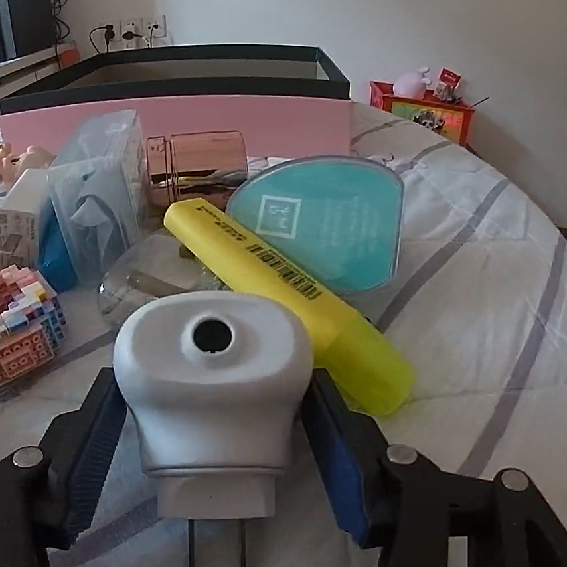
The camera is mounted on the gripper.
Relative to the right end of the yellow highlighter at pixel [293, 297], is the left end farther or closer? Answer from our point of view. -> Farther.
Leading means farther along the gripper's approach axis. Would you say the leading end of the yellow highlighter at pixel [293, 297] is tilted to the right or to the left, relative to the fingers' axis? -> Left.
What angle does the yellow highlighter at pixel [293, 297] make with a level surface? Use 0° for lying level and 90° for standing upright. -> 13°.
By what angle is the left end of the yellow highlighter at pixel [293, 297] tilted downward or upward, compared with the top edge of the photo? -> Up by 40°.
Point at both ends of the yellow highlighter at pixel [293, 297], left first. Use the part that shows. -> [174, 200] and [408, 395]
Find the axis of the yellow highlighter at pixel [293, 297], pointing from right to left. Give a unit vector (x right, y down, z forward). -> [-0.73, -0.60, 0.32]
